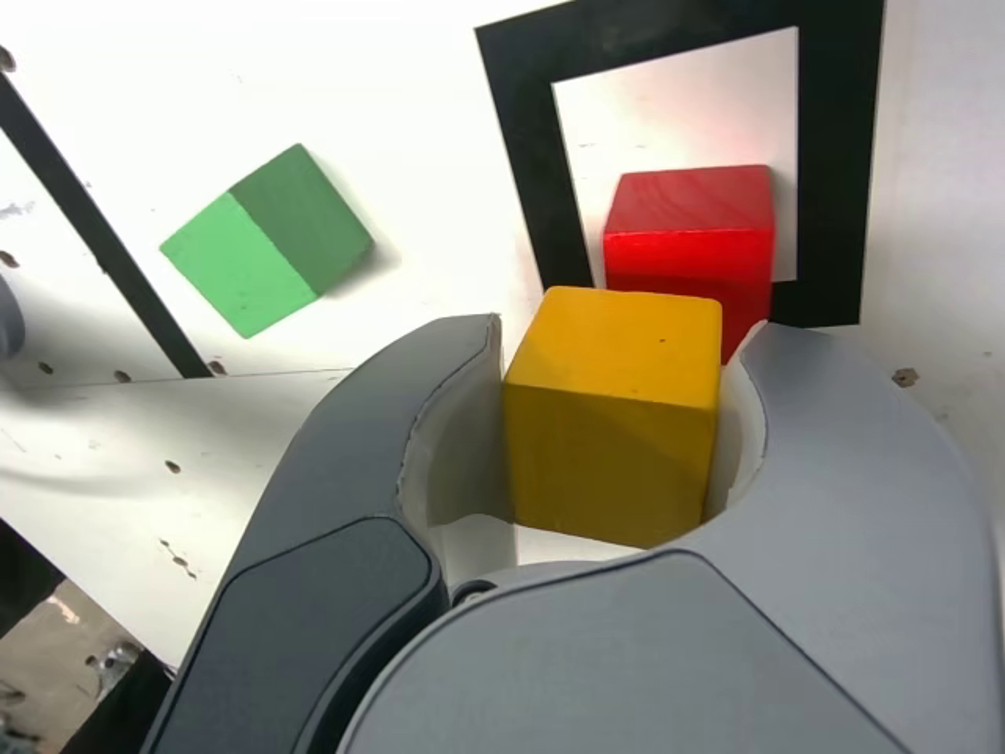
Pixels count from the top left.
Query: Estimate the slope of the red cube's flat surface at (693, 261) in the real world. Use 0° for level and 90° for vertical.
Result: 2 degrees.
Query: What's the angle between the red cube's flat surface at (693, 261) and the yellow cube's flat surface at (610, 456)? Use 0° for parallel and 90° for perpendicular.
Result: 10 degrees.
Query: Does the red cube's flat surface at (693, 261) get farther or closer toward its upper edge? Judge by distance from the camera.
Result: Closer.
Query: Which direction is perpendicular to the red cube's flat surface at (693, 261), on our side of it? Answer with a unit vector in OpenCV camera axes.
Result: (-0.28, 0.59, -0.75)
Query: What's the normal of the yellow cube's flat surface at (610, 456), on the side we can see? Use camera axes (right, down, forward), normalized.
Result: (-0.31, 0.44, -0.84)
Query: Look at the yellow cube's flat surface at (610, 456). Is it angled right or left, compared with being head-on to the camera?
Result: Left.
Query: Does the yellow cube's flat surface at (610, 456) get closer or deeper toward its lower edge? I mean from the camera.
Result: Deeper.
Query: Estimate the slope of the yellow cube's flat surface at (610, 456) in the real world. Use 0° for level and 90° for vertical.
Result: 12 degrees.
